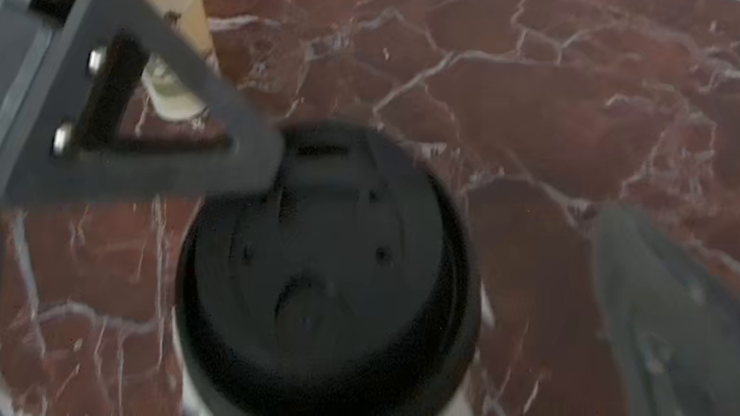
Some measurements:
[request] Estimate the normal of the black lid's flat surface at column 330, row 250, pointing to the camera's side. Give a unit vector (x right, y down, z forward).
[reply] [-0.14, -0.51, -0.85]
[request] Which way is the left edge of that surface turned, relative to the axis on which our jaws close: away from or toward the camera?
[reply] Away
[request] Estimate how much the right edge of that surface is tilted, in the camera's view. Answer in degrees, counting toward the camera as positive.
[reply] 12
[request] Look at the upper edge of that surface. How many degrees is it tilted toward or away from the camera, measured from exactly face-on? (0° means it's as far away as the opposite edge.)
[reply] 29° away
